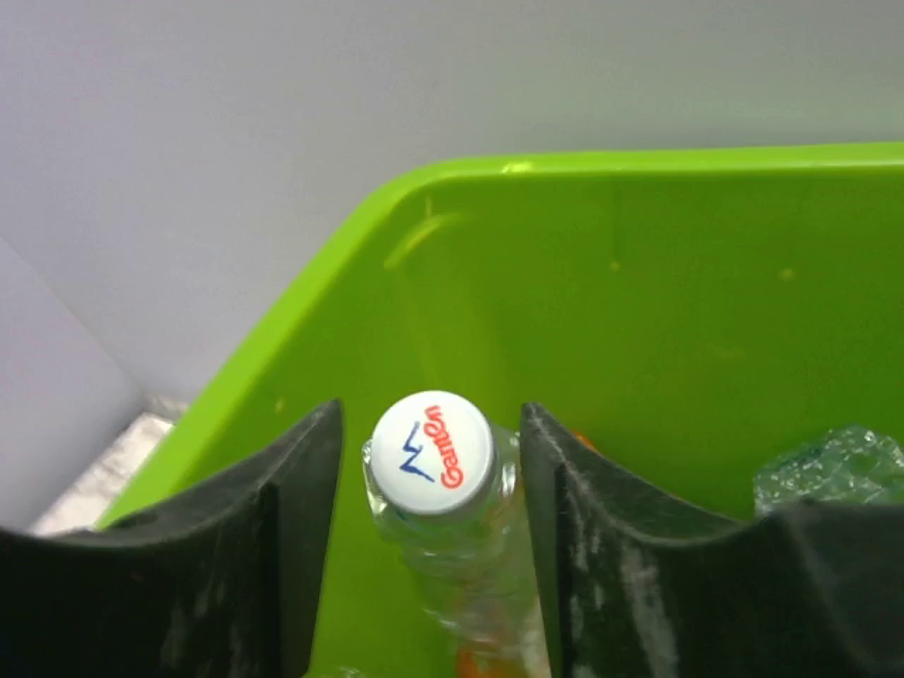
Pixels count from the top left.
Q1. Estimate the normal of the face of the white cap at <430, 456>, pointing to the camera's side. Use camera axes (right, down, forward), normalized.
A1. [-0.14, -0.53, -0.84]

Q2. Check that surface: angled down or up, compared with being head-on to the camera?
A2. Up.

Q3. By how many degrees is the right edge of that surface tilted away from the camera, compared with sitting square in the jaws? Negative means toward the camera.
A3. -6

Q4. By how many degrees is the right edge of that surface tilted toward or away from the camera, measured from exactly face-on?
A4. Toward the camera by 11°.

